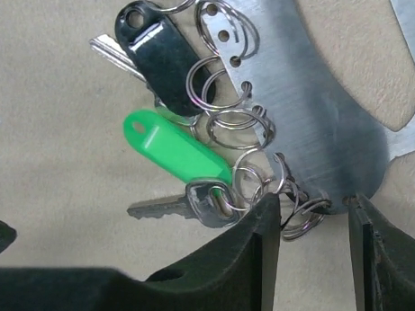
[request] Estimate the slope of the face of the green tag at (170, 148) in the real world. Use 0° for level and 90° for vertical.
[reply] 4 degrees
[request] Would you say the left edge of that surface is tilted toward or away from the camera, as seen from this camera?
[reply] Away
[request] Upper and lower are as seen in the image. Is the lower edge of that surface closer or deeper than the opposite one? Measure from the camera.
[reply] Deeper
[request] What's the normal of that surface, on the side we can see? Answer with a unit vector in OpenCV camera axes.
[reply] (-0.33, 0.23, -0.91)
